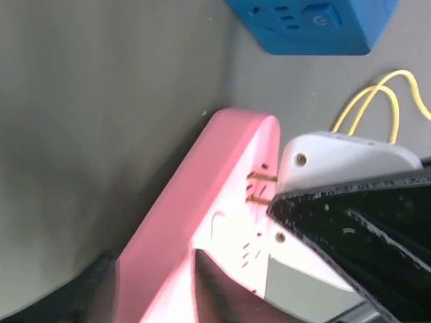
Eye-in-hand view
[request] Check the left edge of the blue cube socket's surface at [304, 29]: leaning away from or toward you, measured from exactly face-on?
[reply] Away from me.
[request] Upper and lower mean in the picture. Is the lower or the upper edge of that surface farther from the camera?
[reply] The lower edge.
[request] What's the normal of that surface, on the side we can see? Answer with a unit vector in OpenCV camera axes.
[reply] [-0.46, 0.88, -0.14]
